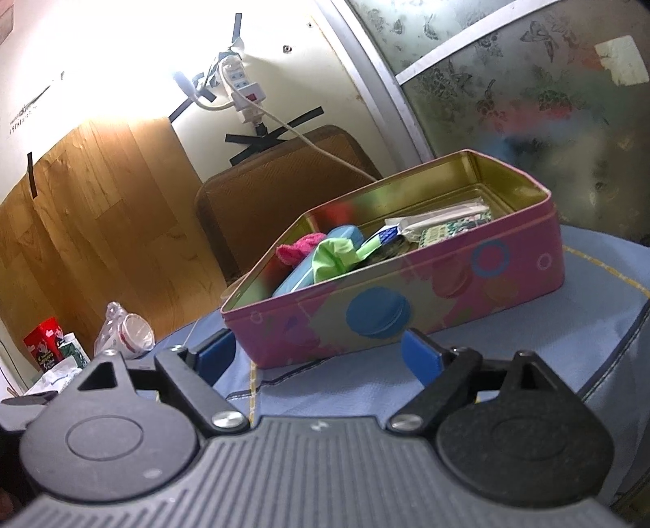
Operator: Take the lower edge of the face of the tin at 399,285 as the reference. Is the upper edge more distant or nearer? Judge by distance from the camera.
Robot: Nearer
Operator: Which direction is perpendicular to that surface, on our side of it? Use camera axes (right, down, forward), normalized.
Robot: x=-0.23, y=0.43, z=-0.87
